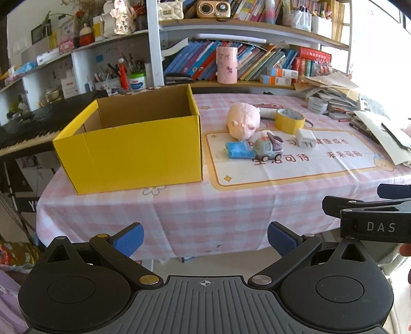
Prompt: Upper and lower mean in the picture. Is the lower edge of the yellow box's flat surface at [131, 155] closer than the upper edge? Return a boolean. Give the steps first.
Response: Normal (right, down, forward): [0.15, 0.59, -0.79]
Result: false

